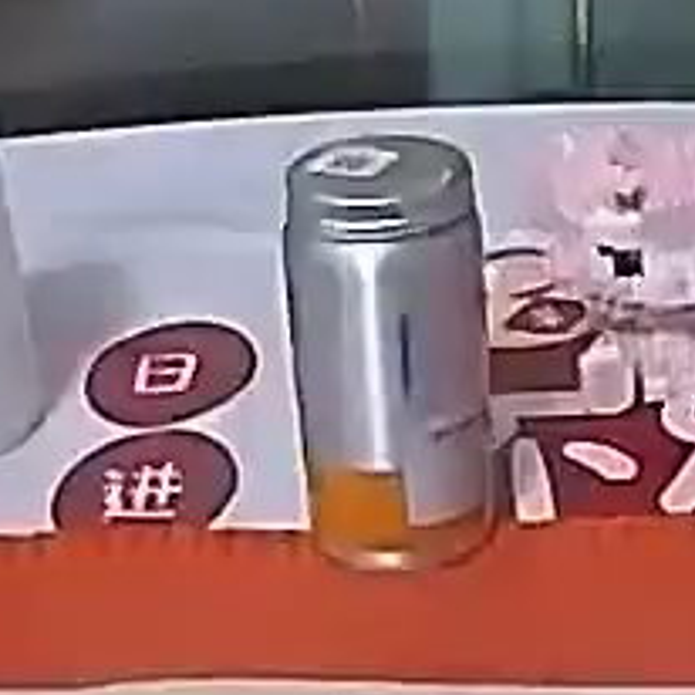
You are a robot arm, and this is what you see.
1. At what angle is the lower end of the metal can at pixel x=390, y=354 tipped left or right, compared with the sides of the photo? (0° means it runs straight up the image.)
right by 5 degrees
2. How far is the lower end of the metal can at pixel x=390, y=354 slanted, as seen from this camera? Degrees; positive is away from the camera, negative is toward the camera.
25
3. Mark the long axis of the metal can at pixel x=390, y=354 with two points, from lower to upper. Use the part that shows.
x=408, y=570 and x=372, y=138
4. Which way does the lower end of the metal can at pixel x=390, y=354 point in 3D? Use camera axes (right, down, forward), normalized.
x=0.09, y=0.91, z=0.41
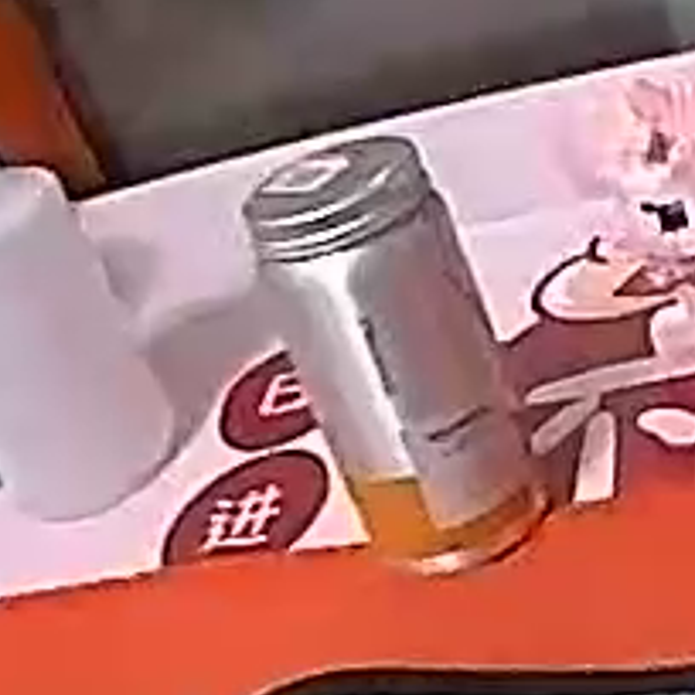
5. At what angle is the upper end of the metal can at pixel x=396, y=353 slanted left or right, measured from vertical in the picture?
left by 22 degrees
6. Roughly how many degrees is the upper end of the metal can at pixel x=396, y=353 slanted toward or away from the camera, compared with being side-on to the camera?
toward the camera by 22 degrees
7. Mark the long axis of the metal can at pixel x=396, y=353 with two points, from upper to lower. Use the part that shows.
x=313, y=147 and x=481, y=559
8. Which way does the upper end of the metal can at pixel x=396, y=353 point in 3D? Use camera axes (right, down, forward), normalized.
x=-0.37, y=-0.86, z=-0.35
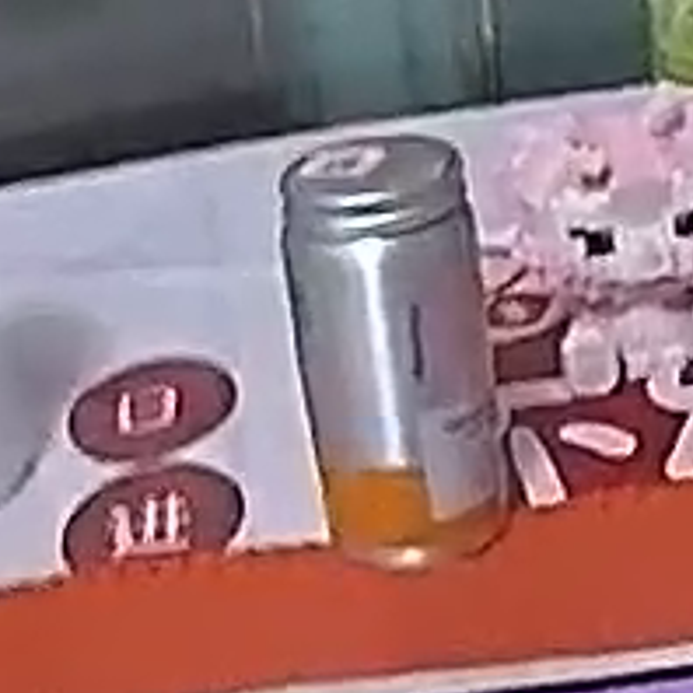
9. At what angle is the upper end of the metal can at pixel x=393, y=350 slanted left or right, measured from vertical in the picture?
left by 8 degrees
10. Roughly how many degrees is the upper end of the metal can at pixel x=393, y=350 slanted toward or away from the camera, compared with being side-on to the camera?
toward the camera by 23 degrees
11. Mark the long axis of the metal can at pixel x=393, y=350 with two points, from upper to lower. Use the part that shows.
x=365, y=137 and x=423, y=565
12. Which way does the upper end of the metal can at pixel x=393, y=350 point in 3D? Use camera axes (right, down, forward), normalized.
x=-0.14, y=-0.91, z=-0.38
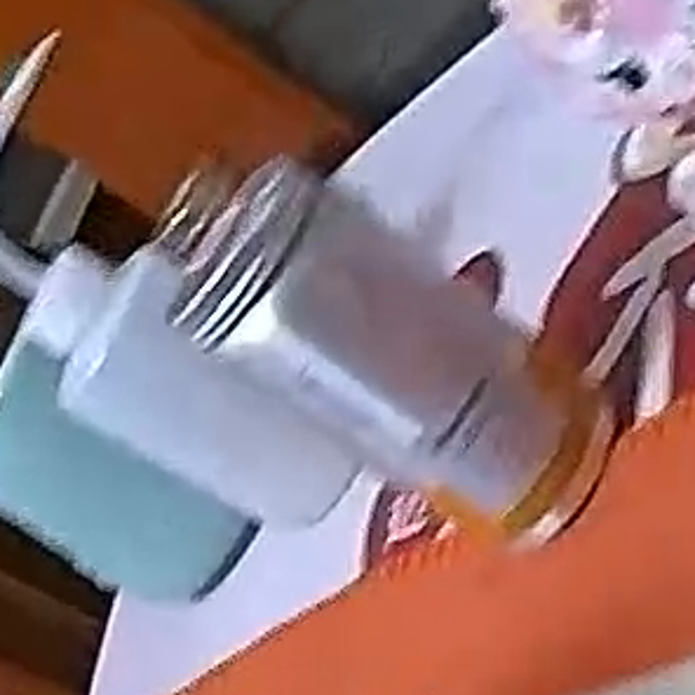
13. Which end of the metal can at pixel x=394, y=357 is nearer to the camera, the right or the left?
the left end
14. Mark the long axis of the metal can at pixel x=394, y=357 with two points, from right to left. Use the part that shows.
x=579, y=505 and x=214, y=204
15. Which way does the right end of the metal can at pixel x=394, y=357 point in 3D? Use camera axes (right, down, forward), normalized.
x=0.77, y=0.60, z=0.23
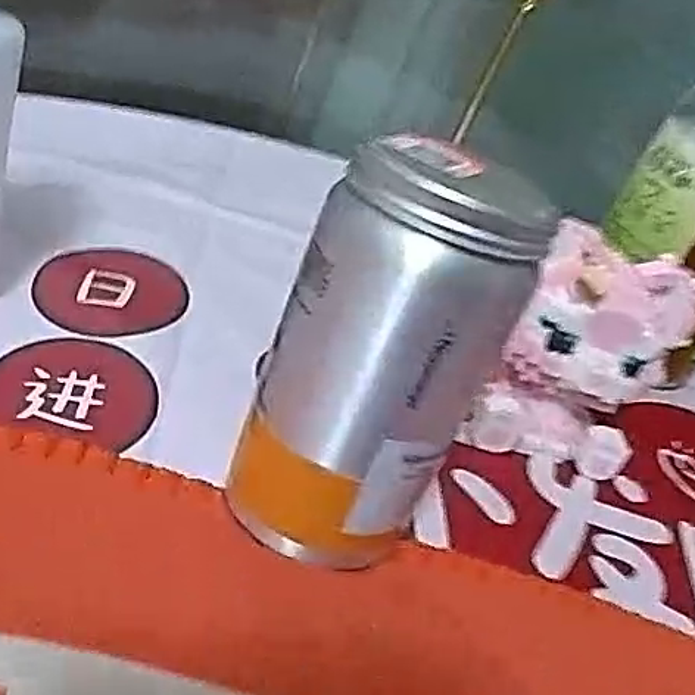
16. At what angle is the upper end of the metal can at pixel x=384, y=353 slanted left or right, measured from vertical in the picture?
right by 23 degrees
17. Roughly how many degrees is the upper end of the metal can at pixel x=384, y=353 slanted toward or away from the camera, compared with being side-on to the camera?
toward the camera by 26 degrees
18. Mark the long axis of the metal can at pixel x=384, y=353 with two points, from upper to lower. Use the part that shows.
x=471, y=151 and x=298, y=560
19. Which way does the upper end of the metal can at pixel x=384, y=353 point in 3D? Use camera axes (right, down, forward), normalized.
x=0.32, y=-0.85, z=-0.42
